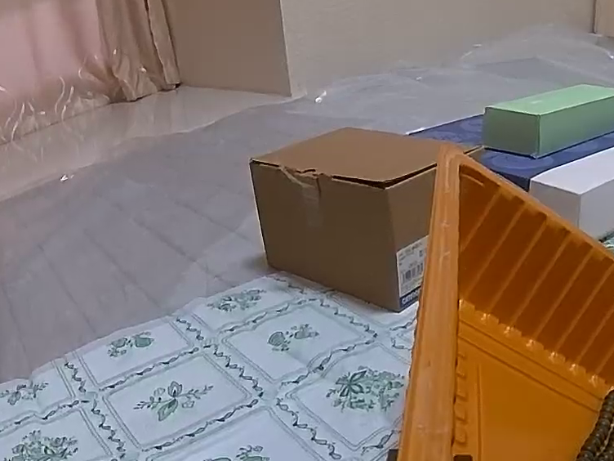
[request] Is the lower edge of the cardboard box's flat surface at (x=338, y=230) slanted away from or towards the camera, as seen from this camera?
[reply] Away from the camera
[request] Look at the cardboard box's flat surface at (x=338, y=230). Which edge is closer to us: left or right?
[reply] The right edge
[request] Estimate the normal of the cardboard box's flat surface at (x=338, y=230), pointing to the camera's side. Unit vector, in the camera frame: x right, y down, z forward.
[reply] x=-0.72, y=0.32, z=-0.62
